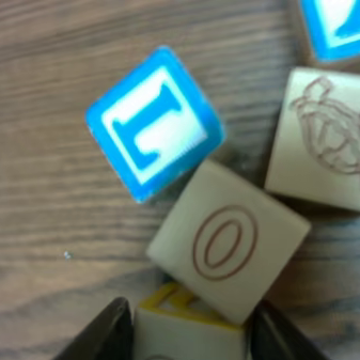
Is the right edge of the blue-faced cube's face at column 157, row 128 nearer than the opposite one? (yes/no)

yes

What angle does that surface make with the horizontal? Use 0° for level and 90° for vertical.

2°

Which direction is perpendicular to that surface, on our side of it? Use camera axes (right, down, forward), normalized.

(-0.29, -0.02, -0.96)

